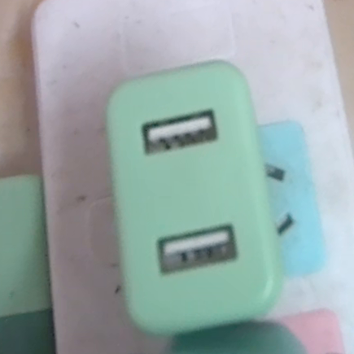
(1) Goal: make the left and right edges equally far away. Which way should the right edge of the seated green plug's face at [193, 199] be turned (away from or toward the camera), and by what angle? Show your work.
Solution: Normal (right, down, forward): (-0.15, -0.10, -0.98)
Result: turn it 7 degrees away from the camera
